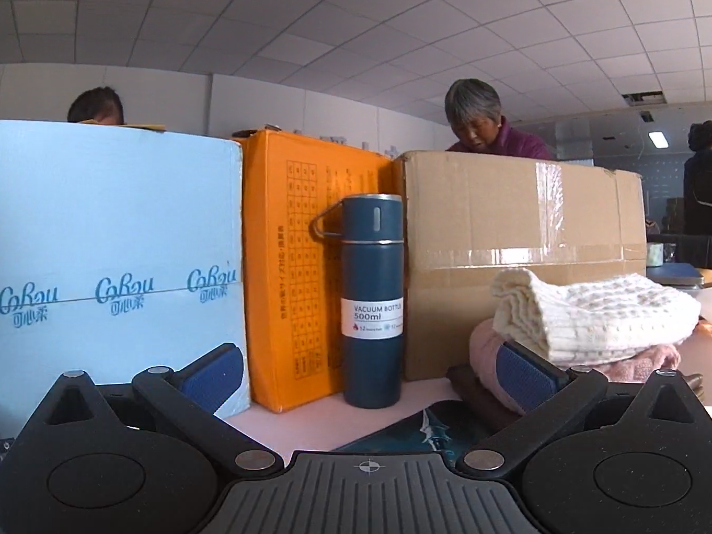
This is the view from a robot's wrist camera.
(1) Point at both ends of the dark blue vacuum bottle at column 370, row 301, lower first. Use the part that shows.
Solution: column 368, row 408 and column 373, row 194
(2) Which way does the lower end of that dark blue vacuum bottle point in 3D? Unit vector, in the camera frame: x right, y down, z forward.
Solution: (-0.02, 1.00, 0.08)
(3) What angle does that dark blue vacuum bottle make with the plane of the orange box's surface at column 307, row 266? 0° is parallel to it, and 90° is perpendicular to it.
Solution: 3 degrees.
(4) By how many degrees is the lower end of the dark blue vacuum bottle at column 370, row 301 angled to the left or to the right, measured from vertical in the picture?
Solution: Left by 1 degree.
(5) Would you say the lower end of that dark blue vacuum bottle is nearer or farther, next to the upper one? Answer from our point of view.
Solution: Farther.
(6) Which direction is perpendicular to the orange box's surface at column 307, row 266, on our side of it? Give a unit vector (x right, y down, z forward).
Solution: (0.72, 0.02, -0.70)
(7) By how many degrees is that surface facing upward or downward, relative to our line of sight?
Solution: Down by 2 degrees.
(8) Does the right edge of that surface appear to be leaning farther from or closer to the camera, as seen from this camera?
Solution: Farther.
